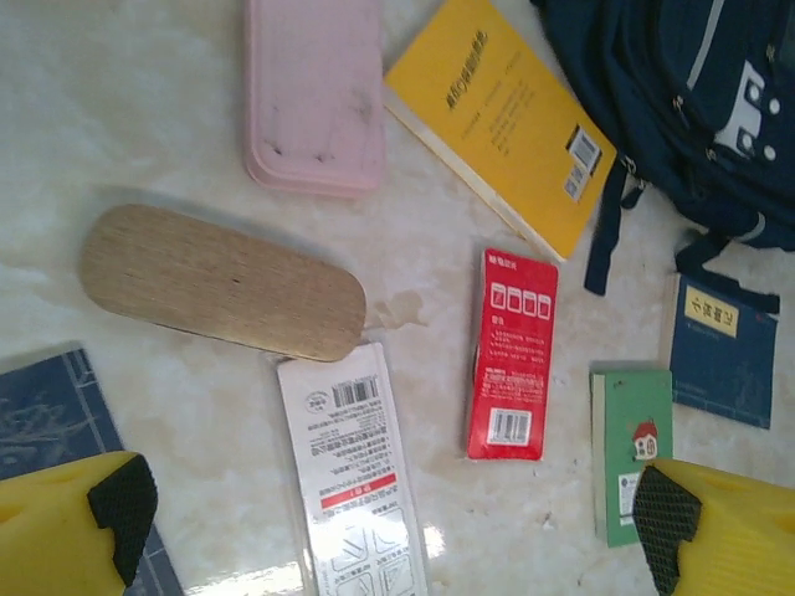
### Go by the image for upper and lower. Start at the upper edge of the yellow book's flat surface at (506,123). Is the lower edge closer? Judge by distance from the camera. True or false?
True

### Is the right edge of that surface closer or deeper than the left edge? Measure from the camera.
Deeper

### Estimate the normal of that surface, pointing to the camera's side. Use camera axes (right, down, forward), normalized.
[0.47, -0.13, -0.87]

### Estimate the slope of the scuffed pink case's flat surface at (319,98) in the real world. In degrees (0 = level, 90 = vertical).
0°

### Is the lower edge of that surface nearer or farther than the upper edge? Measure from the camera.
Nearer

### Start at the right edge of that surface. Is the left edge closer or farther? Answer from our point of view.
Closer

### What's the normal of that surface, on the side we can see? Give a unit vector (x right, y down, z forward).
[0.46, -0.11, -0.88]

